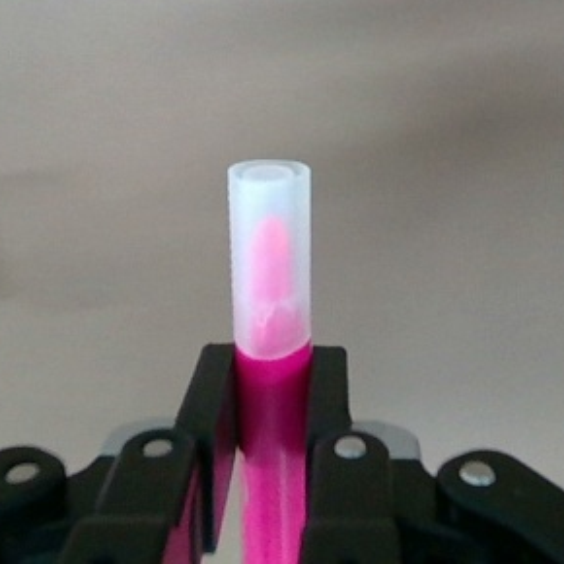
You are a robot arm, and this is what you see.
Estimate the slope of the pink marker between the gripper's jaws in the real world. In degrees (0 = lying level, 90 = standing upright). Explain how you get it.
Ends: upper x=273, y=162; lower x=273, y=563
Axis, lower to upper (right, down, forward): x=0.00, y=-0.93, z=-0.37
Up: x=-0.11, y=0.53, z=-0.84
Result: 10 deg
